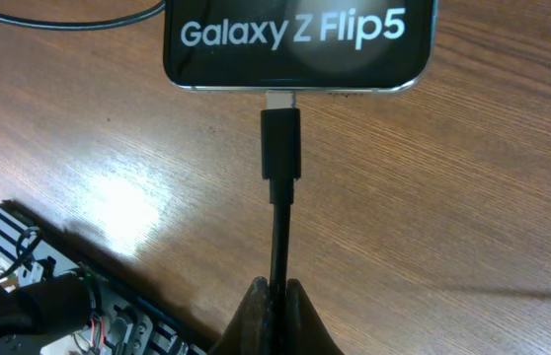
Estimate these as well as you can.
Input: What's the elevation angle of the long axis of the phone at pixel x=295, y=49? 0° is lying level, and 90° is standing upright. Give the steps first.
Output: Ends: right x=432, y=48; left x=162, y=51
Axis, left to right (right, down, forward): (0.96, 0.09, -0.28)
Up: (-0.35, 0.01, -0.94)
Result: 4°
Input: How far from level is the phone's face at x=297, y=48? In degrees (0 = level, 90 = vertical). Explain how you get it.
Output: Normal (right, down, forward): (-0.28, 0.09, -0.95)
Up: (-0.35, 0.01, -0.94)
Result: 6°
